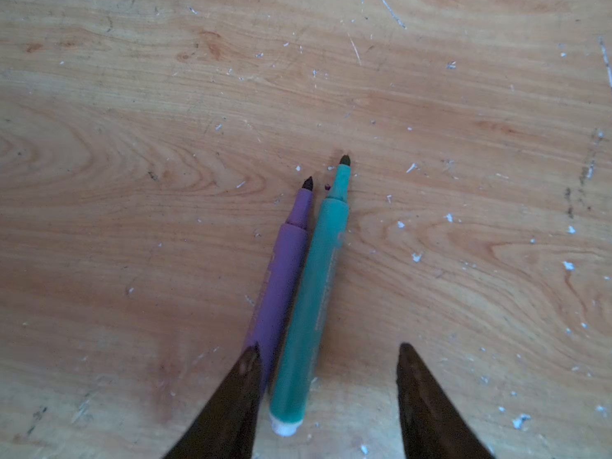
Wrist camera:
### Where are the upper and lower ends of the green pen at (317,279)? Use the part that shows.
(347,155) and (280,435)

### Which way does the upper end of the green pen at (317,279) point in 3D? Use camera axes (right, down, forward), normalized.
x=0.27, y=-0.95, z=0.18

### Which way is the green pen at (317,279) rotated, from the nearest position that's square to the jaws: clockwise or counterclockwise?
CW.

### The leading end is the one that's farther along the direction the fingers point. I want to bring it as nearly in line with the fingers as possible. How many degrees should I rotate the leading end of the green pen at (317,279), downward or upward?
Turn it down by 47°.

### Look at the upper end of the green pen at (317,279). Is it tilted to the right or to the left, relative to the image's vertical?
Right.

